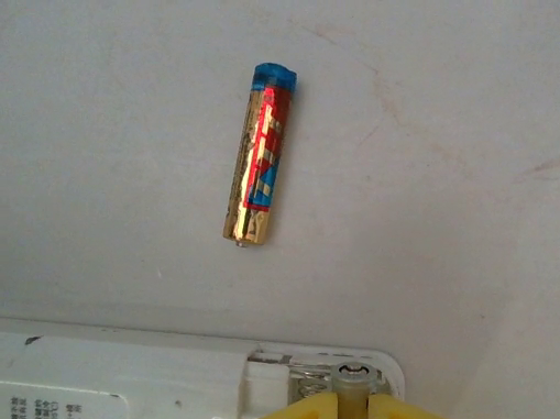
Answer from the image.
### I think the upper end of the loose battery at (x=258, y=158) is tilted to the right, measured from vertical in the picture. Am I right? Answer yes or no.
yes

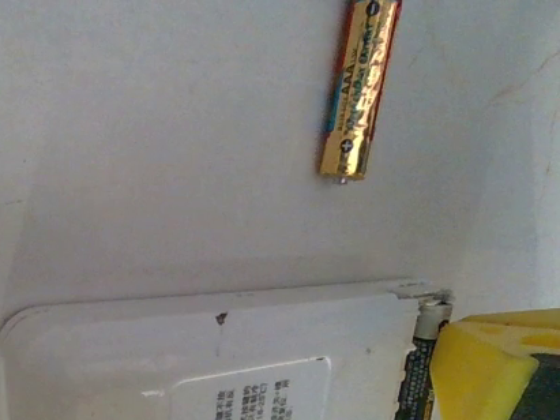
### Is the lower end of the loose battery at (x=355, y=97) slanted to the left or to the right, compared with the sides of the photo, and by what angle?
to the left by 12°

